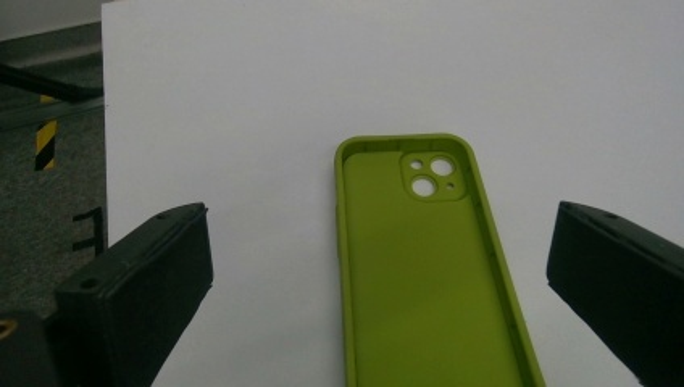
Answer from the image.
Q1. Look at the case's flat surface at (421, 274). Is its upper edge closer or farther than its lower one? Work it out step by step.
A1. Normal (right, down, forward): [-0.01, -0.53, -0.85]
Result: Farther

